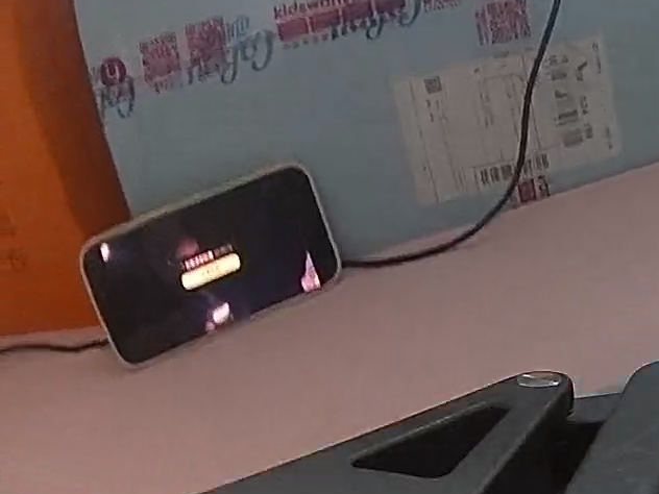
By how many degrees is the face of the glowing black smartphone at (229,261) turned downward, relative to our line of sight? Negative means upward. 10
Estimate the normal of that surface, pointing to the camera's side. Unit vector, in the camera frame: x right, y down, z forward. (0.14, 0.16, -0.98)
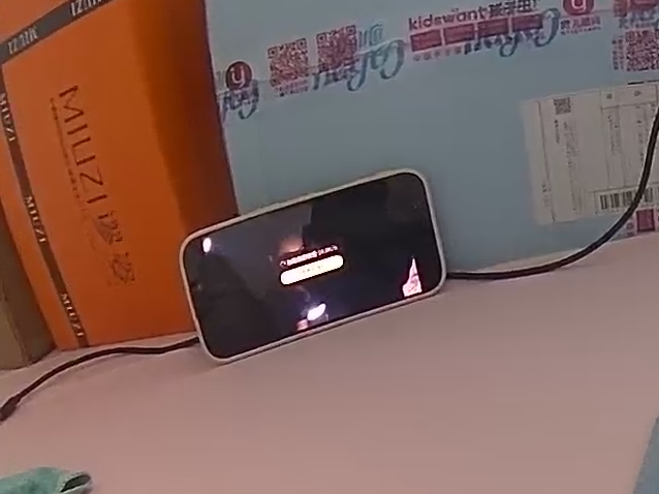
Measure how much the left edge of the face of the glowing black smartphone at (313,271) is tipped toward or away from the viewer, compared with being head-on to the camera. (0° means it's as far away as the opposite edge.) 3° away from the viewer
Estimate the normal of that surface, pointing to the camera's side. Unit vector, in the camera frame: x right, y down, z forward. (-0.03, 0.06, -1.00)
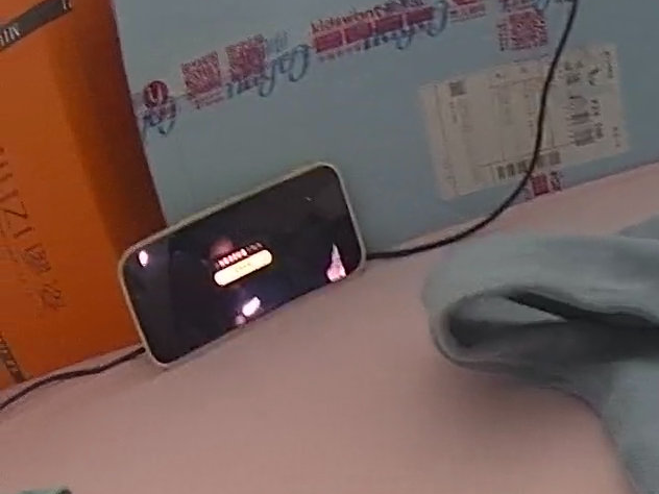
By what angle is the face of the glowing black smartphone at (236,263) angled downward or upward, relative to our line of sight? 4° downward
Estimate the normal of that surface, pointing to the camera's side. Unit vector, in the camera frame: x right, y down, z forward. (0.16, 0.06, -0.99)
